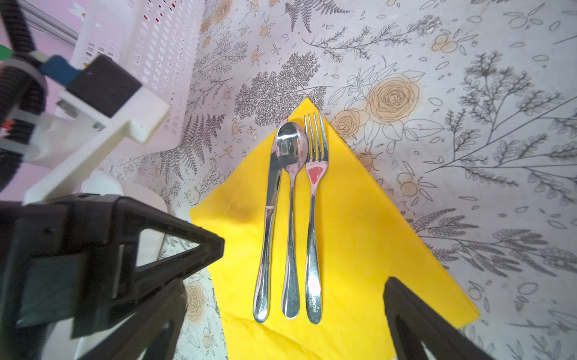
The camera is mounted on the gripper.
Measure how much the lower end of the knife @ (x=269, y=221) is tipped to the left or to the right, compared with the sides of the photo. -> 6° left
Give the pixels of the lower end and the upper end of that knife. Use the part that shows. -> (x=259, y=322) and (x=277, y=136)
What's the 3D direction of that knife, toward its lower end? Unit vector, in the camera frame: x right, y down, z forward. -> x=-0.09, y=0.98, z=-0.18
